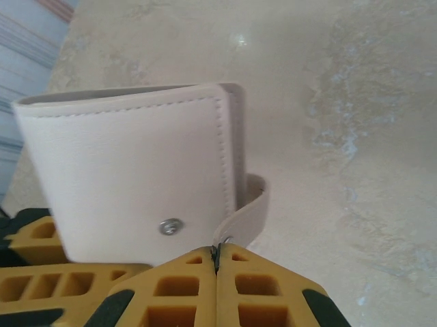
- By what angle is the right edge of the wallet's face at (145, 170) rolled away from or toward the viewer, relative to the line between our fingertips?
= 4° away
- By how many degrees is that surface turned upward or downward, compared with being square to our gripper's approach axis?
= 2° down
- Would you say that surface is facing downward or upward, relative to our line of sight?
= Down
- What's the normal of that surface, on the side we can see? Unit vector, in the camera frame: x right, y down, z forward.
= (0.06, 0.48, -0.87)
